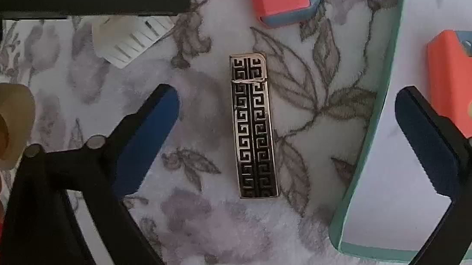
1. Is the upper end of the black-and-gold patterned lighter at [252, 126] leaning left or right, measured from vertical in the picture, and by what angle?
left by 4°
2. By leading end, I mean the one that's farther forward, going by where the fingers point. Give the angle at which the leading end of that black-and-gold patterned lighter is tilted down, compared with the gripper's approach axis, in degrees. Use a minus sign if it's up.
-48
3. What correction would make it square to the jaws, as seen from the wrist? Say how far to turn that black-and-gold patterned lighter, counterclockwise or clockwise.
turn it clockwise by 7°
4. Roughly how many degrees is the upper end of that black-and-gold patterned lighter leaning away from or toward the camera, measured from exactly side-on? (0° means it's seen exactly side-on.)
away by 2°
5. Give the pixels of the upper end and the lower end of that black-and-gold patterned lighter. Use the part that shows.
[248, 53] and [258, 198]
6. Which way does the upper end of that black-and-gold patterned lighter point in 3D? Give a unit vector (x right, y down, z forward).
[-0.05, -1.00, 0.01]
